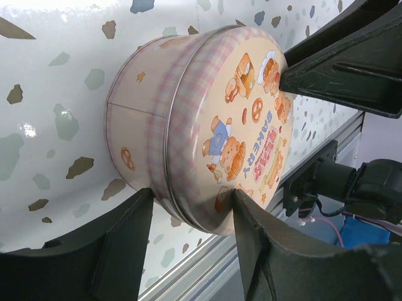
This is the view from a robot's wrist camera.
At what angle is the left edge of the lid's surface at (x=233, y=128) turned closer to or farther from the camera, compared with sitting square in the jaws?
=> 48° closer
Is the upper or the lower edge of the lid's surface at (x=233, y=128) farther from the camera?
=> Lower
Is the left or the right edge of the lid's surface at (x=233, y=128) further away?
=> Right
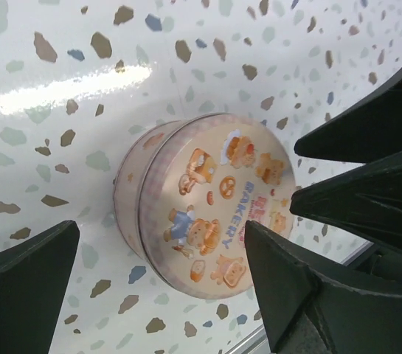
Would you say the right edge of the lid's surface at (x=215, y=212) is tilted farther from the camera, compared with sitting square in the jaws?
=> Yes
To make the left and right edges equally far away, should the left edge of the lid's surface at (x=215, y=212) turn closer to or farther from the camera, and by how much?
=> Turn it 37° farther from the camera
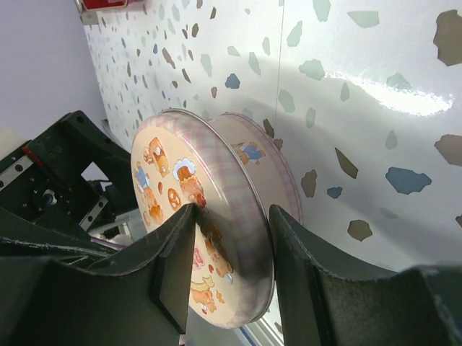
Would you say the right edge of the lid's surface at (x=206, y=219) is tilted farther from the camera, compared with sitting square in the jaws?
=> No
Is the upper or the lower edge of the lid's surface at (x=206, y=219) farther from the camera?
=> Lower
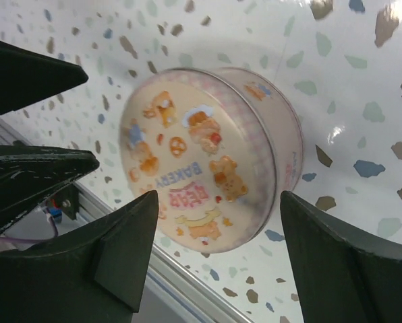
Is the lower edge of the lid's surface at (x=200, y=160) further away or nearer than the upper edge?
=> Further away
